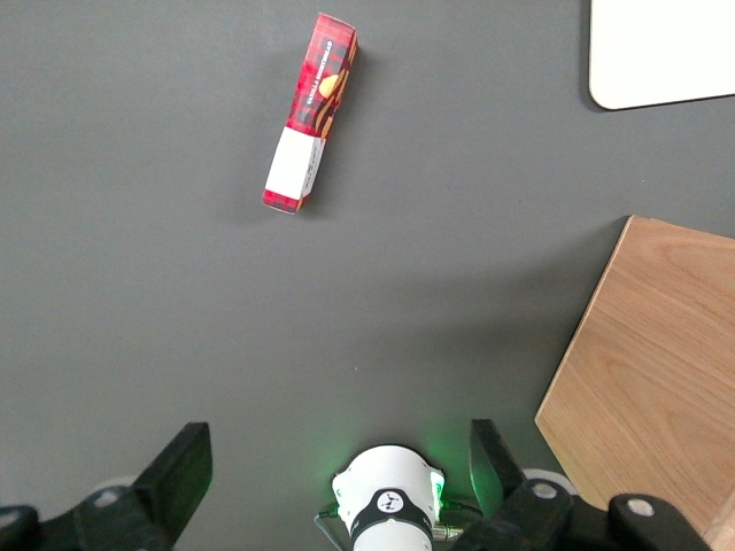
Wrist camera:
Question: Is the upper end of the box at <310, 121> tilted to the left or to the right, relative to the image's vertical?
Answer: To the right

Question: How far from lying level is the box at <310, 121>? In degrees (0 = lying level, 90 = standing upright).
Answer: 0 degrees

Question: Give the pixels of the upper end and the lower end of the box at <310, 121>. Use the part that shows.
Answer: <342, 22> and <281, 210>

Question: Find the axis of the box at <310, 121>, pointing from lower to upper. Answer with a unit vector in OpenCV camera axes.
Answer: (0.36, -0.89, -0.28)

